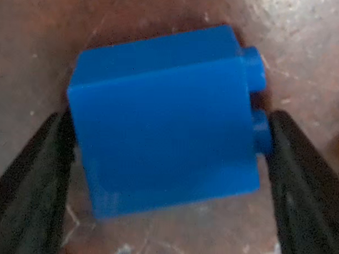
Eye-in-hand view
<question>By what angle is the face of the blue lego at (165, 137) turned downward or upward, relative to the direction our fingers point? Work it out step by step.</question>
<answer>Normal (right, down, forward): [0.03, 0.59, -0.81]
Fingers: [-0.01, -0.81, 0.59]
Result: 18 degrees up.</answer>
